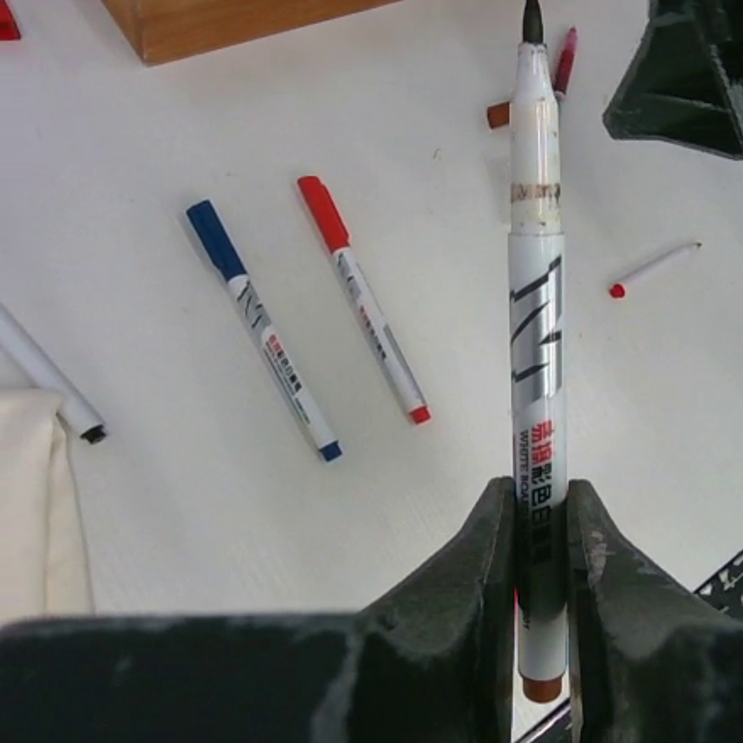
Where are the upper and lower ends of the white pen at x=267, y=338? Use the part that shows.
x=195, y=204 and x=332, y=460
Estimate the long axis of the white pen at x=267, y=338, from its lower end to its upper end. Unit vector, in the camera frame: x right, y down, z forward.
(-0.45, -0.88, 0.13)
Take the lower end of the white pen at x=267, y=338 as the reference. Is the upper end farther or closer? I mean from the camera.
Farther.
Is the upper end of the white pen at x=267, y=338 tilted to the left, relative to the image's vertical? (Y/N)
Y
